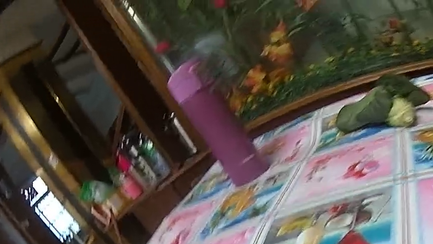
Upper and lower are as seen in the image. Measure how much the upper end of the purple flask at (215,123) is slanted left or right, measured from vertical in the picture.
37° left
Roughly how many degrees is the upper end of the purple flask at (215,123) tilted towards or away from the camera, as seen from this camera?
3° towards
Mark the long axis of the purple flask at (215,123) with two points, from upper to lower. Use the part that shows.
(174,69) and (255,178)
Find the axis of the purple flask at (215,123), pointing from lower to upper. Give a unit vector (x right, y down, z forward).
x=-0.58, y=-0.81, z=-0.05
